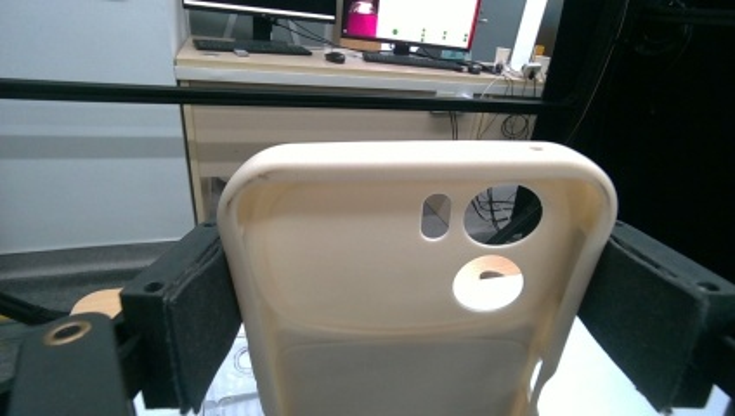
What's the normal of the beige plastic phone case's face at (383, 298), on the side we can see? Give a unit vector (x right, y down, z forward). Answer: x=0.06, y=0.38, z=-0.92
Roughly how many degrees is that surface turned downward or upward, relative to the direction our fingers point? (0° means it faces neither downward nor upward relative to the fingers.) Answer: 4° down
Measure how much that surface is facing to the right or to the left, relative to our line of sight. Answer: 7° right
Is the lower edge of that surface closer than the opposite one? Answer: no
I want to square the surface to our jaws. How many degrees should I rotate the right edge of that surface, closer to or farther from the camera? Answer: turn it 4° closer to the camera
